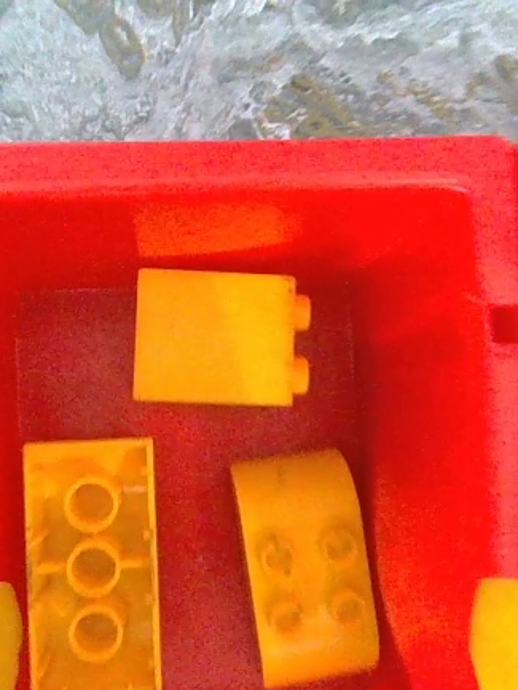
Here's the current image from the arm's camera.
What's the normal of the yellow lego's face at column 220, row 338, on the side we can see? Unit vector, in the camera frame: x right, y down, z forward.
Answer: x=0.14, y=-0.09, z=-0.99
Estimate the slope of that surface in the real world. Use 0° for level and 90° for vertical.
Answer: 2°
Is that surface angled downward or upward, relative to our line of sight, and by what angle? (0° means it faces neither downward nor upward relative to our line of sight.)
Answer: 6° up
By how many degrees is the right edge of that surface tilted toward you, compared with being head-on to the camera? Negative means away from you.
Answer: -5
